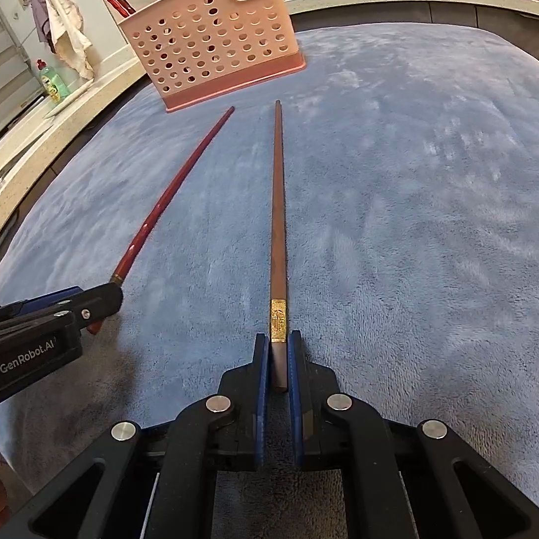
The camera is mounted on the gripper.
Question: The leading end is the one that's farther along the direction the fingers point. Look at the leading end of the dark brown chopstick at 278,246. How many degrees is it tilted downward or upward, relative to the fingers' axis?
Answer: 40° up

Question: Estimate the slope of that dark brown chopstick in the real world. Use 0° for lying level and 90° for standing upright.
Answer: 0°

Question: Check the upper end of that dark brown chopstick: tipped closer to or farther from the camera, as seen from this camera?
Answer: farther

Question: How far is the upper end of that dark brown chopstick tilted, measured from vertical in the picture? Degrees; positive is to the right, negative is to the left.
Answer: 0

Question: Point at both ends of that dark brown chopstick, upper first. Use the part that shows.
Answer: 278,101 and 279,391

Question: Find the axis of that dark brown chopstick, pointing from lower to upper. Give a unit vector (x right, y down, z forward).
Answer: x=0.02, y=-0.81, z=0.58

